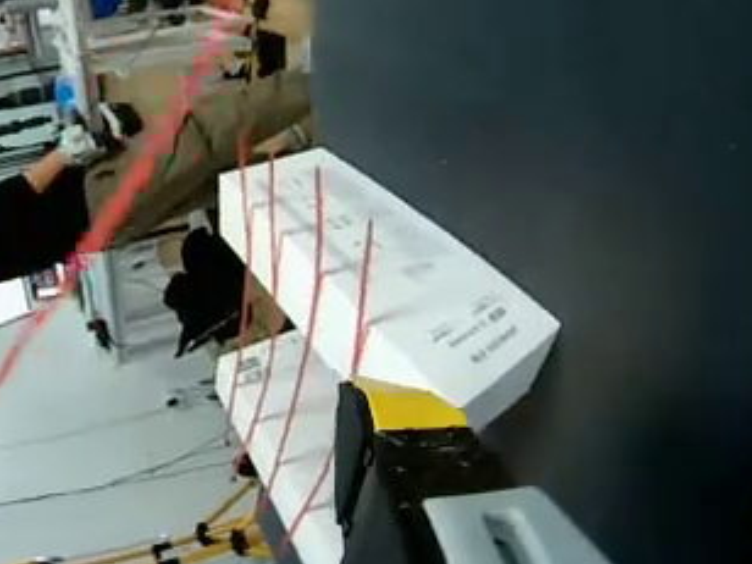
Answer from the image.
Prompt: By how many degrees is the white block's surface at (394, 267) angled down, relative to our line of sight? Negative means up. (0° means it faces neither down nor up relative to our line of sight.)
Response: -53

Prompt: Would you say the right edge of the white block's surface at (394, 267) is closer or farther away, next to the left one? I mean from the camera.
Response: Farther away.

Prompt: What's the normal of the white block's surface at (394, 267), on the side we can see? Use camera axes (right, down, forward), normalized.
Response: [0.16, -0.77, -0.61]

